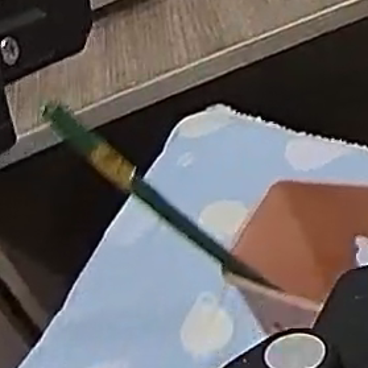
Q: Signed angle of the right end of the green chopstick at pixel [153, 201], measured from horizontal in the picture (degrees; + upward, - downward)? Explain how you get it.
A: Ends: right [269, 290]; left [44, 104]
Result: -40
